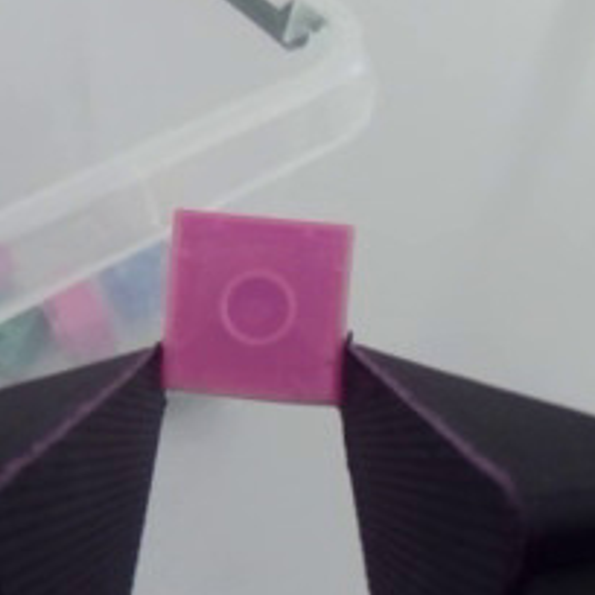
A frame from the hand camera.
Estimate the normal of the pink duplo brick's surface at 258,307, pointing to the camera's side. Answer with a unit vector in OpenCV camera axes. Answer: [0.06, 0.04, -1.00]
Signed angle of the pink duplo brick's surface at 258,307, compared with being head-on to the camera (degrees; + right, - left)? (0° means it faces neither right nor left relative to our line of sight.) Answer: 0
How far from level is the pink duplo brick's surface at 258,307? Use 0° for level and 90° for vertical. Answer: 34 degrees
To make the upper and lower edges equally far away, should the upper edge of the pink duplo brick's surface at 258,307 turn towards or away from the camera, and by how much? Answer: turn it 3 degrees away from the camera
